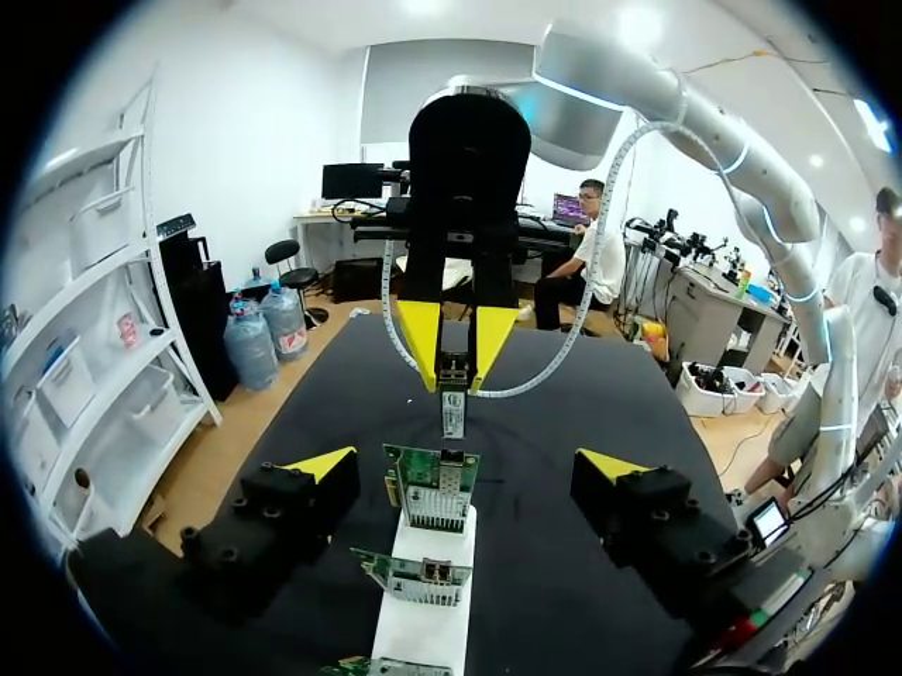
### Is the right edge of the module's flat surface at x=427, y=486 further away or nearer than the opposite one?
Nearer.

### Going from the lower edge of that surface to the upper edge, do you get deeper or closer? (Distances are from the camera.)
Closer.

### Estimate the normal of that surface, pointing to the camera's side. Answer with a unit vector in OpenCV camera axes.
[-0.13, 0.46, -0.88]

